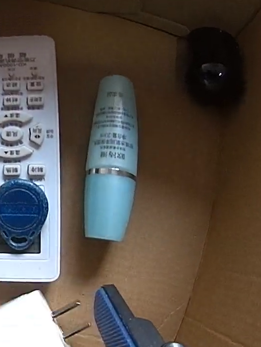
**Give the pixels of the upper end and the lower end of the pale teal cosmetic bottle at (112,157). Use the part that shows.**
(117,75) and (101,240)

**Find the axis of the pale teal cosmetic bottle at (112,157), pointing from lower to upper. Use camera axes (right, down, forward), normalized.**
x=0.10, y=-0.96, z=0.28

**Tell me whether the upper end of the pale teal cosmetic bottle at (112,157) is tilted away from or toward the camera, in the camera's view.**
away from the camera

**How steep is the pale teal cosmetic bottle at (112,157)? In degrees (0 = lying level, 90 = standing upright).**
3 deg

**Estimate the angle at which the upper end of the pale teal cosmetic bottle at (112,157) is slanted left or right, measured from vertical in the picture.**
right by 6 deg

